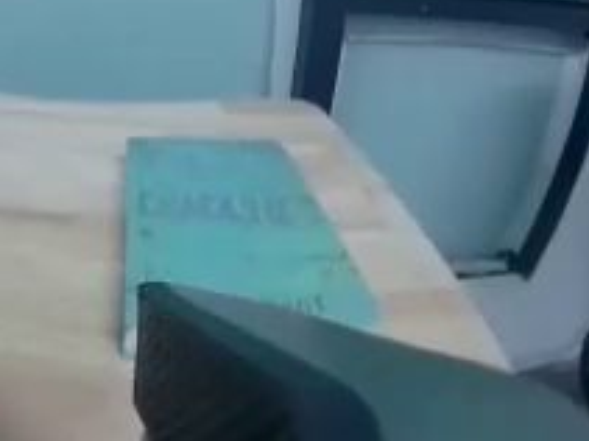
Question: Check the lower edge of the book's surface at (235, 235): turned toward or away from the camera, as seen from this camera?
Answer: toward the camera

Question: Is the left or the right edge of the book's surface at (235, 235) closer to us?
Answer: the left edge

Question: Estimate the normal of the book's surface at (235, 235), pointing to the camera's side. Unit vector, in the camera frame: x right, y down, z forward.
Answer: x=0.22, y=-0.79, z=-0.57

